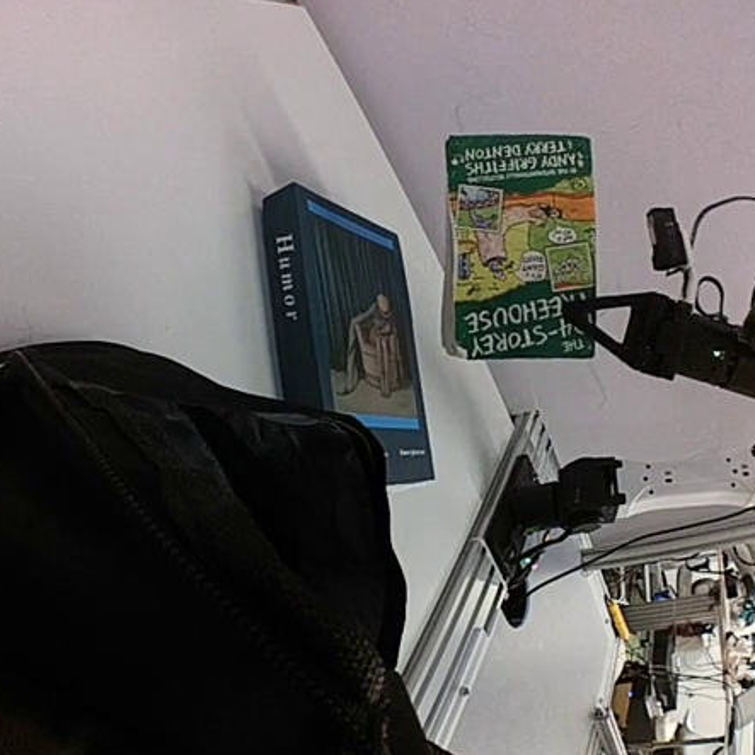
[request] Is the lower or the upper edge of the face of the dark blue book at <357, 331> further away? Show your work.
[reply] Normal (right, down, forward): [0.82, -0.23, -0.53]
Result: Upper.
